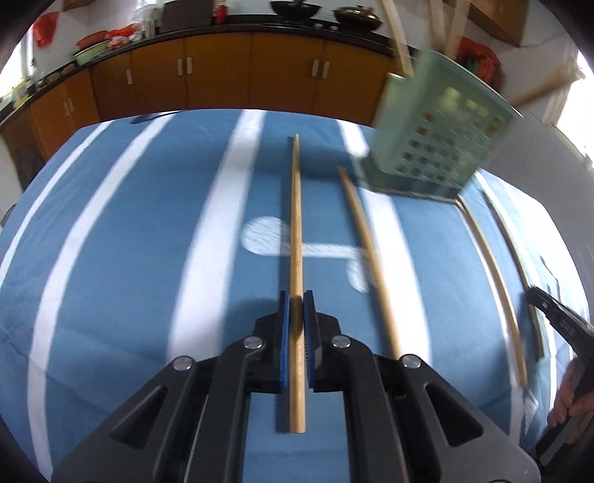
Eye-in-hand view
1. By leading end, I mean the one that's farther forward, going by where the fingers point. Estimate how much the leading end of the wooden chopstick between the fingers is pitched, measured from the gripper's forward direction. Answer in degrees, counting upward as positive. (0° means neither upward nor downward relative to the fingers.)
38
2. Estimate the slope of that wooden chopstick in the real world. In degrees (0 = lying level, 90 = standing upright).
1°.
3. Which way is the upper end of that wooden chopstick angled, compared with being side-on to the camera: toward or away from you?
Away.
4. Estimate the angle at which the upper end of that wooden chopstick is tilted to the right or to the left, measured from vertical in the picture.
0°.
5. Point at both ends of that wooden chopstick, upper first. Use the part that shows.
(295, 133) and (297, 433)
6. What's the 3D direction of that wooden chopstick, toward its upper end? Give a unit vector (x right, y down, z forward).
(-0.01, -0.80, 0.60)
